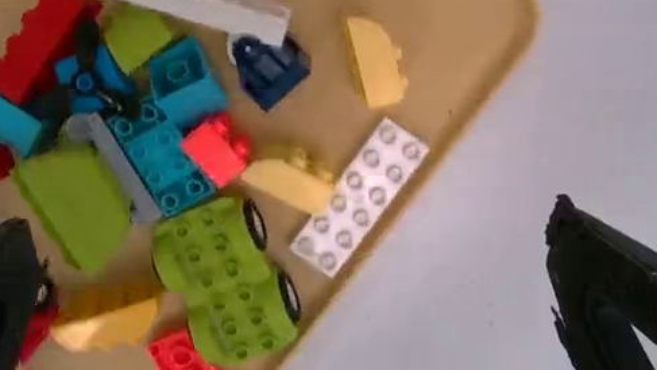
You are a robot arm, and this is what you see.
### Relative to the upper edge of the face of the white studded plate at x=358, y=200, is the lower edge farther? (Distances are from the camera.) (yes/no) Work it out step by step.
Normal (right, down, forward): [0.02, 0.32, -0.95]
Result: Yes

